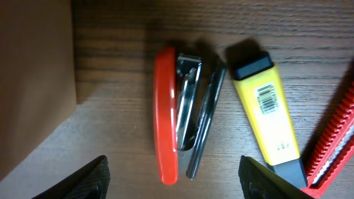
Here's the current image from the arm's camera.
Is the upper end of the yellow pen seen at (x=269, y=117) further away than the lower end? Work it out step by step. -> Ends: upper (x=250, y=55); lower (x=292, y=188)
Axis, lower to upper (right, down, forward): [-0.44, -0.81, -0.38]
Result: No
